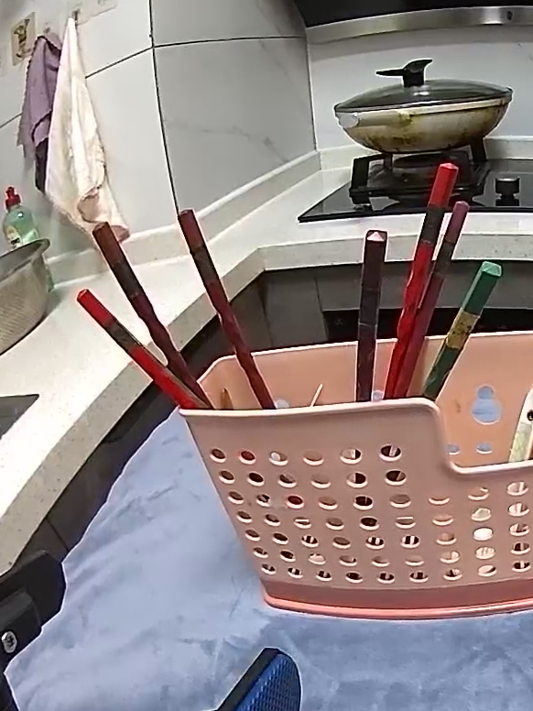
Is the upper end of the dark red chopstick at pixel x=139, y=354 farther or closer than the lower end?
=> Closer
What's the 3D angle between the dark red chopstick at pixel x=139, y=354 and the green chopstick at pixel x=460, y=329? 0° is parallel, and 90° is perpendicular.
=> 44°
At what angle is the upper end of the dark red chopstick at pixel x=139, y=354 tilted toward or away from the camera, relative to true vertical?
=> Away by 3°
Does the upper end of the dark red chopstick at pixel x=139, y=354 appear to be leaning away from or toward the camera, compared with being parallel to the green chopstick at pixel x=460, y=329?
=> Away
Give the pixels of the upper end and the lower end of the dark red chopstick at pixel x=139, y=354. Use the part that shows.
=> x=80, y=291 and x=202, y=416
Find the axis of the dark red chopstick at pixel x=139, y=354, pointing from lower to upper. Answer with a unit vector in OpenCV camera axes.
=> [-0.61, -0.67, -0.42]
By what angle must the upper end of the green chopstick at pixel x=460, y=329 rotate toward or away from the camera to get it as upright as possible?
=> Turn it away from the camera by 18°
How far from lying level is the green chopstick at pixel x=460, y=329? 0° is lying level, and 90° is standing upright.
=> 61°
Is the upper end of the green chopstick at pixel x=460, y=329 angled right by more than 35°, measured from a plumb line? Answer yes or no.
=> No
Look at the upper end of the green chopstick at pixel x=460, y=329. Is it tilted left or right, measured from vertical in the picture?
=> Right
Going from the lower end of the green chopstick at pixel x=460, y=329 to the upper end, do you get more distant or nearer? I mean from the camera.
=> Nearer
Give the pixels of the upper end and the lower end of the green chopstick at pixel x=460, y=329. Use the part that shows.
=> x=495, y=262 and x=427, y=397
